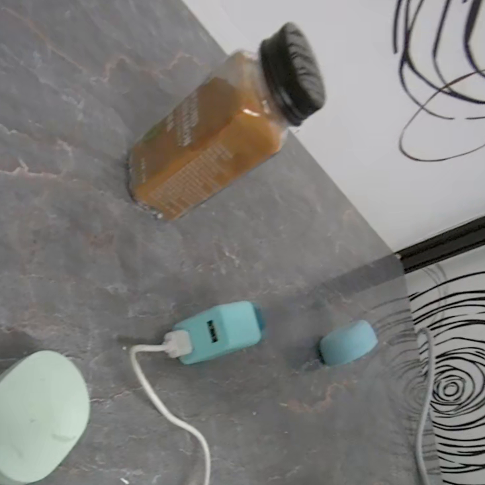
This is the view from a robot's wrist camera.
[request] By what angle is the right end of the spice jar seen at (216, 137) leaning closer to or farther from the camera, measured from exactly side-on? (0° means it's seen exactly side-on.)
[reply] Closer to the camera by 19 degrees.
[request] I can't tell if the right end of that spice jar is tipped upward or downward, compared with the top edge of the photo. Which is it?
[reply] Upward.
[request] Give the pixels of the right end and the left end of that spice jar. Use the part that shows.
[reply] (314, 57) and (136, 202)
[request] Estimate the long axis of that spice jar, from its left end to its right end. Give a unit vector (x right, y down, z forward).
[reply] [0.83, -0.43, -0.36]
